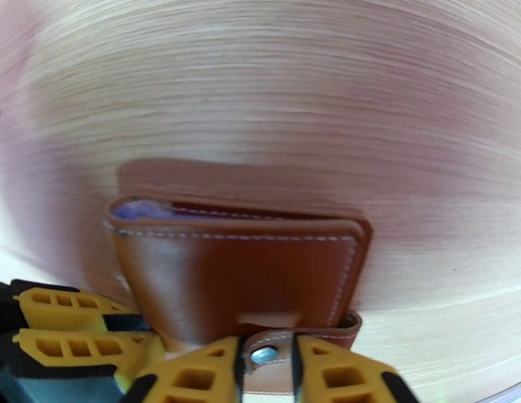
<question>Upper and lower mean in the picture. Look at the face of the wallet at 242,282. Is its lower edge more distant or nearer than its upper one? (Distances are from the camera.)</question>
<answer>More distant.</answer>
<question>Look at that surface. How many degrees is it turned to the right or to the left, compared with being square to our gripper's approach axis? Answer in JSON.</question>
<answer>{"direction": "left", "degrees": 2}</answer>
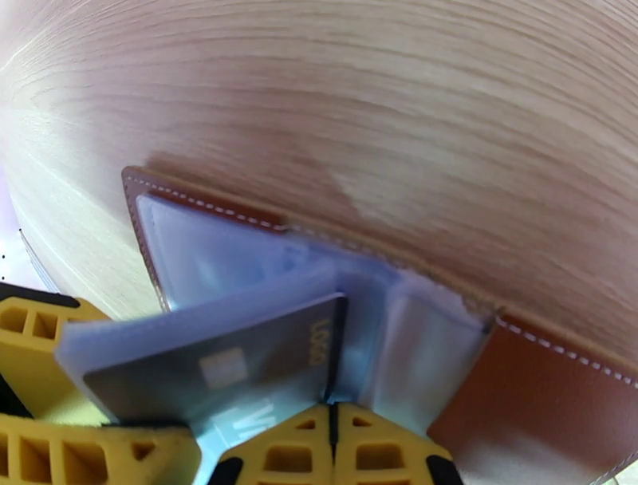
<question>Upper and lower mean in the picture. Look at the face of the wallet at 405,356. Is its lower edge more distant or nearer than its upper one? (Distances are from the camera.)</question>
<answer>More distant.</answer>
